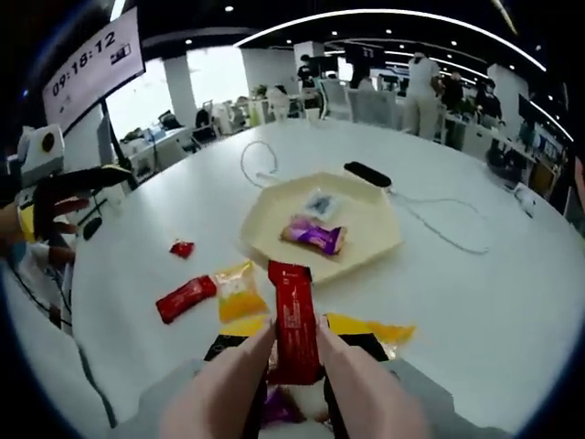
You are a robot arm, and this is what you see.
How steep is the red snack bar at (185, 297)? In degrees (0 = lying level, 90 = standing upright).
1°
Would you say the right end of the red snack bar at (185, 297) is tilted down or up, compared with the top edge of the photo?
Up
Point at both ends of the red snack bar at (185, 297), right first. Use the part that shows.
(212, 280) and (158, 314)
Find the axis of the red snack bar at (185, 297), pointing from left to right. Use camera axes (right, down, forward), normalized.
x=0.77, y=-0.45, z=0.45
